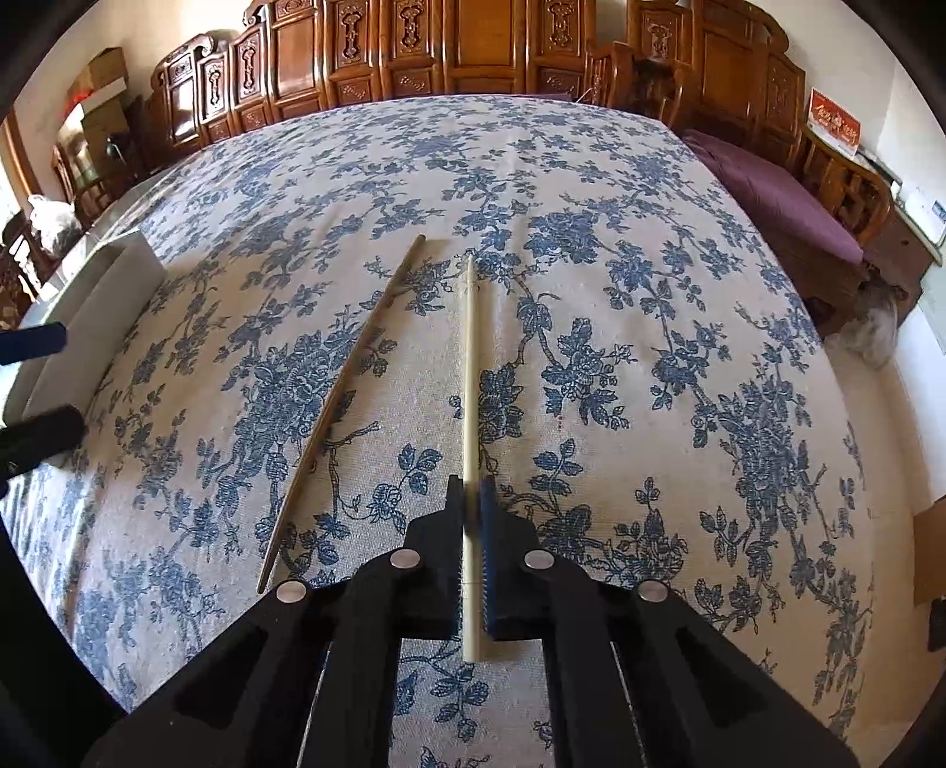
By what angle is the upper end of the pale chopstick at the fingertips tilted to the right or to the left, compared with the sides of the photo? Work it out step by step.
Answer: Ends: upper (470, 256); lower (472, 661)
Result: 0 deg.
